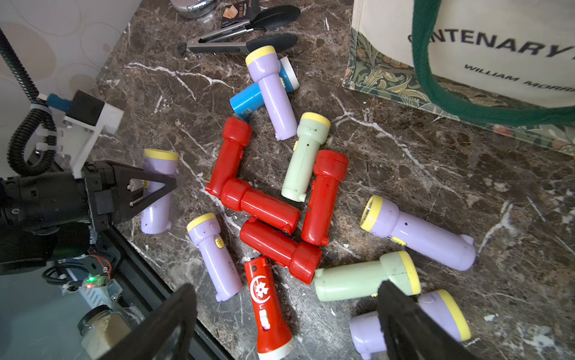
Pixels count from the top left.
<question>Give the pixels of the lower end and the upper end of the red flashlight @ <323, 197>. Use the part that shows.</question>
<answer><311, 244> and <334, 151></answer>
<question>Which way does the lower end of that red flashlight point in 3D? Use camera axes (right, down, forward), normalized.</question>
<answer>[-0.26, 0.96, -0.03]</answer>
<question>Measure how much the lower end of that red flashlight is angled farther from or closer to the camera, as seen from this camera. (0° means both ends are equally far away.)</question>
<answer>0 degrees</answer>
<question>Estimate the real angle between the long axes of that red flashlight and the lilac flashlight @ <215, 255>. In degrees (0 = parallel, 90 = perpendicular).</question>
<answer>45 degrees</answer>
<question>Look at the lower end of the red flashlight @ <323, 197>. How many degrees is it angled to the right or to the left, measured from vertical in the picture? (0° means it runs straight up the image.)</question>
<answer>To the left by 14 degrees</answer>
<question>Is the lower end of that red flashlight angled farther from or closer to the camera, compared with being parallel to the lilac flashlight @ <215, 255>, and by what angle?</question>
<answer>Farther from the camera by 1 degree</answer>
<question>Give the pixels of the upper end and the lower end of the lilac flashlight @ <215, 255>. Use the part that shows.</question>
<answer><199, 216> and <232, 296></answer>
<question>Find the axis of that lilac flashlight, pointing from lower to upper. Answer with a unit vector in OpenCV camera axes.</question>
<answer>[-0.48, -0.86, 0.17]</answer>
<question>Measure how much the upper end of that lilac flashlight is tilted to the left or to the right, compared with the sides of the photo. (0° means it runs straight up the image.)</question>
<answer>To the left by 23 degrees</answer>
